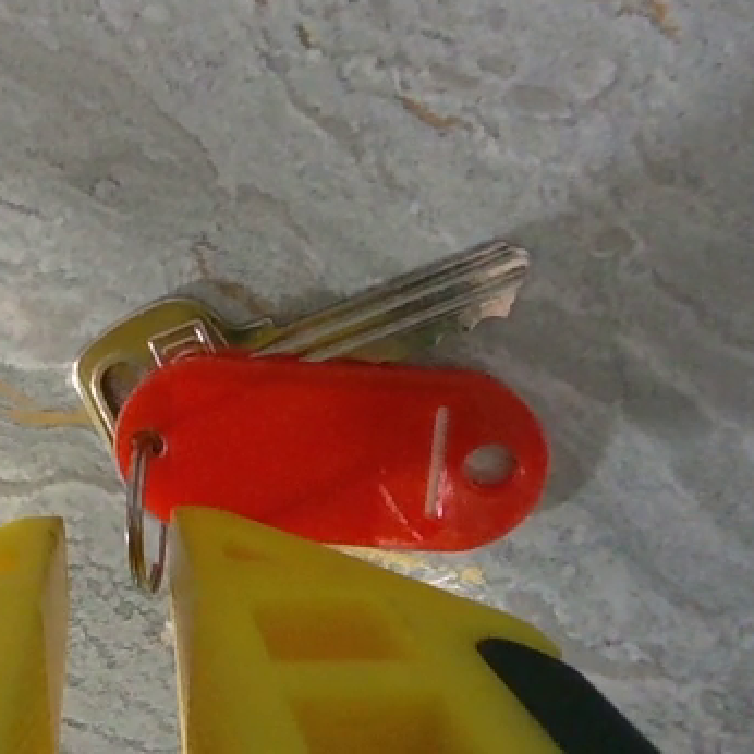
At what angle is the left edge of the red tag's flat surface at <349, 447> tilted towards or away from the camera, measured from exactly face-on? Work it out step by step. Normal (right, down, forward): [0.14, 0.31, -0.94]
Result: 7 degrees towards
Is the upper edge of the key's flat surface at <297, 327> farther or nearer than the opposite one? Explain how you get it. Normal (right, down, forward): [0.10, 0.35, -0.93]
Result: Nearer
